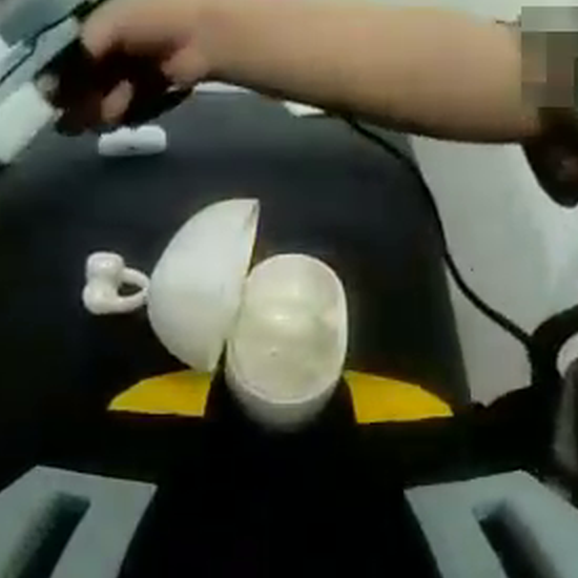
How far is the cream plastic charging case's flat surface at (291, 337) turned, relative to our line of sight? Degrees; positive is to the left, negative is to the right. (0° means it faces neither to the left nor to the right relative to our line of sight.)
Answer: -11
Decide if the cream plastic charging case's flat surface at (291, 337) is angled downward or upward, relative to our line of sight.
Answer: Up.
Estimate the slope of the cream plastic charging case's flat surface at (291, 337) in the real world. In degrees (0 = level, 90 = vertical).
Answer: 24 degrees.
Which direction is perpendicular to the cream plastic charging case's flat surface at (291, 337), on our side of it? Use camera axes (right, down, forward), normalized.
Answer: [0.17, -0.56, -0.81]
